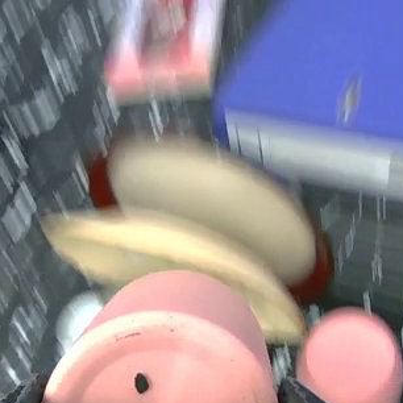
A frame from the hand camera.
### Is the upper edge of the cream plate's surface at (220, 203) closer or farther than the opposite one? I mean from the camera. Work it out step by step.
Normal (right, down, forward): x=-0.39, y=0.75, z=-0.53
Result: closer

